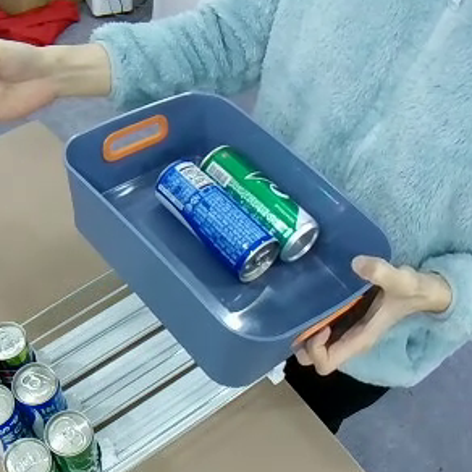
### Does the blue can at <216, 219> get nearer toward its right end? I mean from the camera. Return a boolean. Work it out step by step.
Ends: right <268, 268>; left <163, 171>
Axis, left to right (right, down, forward): [0.67, 0.63, -0.41]
Result: true

